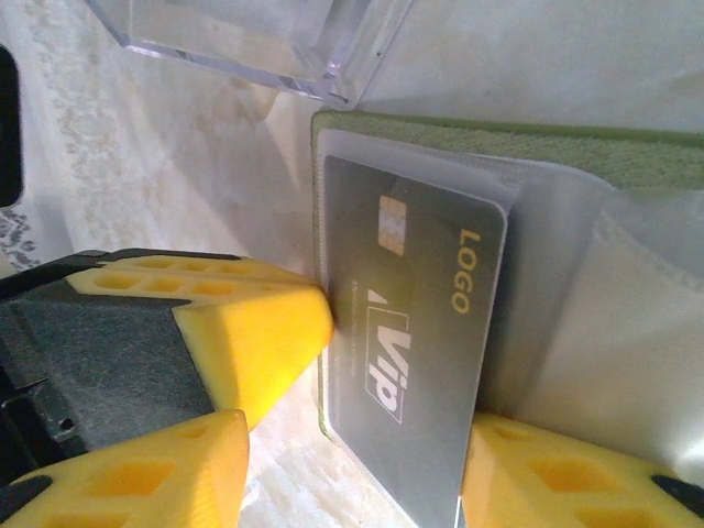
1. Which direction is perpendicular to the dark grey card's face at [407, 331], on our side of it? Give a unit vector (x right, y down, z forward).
(-0.82, 0.20, -0.54)
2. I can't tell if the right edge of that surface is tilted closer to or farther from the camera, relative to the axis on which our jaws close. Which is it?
closer
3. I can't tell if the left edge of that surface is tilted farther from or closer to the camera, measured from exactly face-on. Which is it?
farther
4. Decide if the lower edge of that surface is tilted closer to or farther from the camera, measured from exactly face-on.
farther
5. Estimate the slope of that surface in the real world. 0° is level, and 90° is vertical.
6 degrees
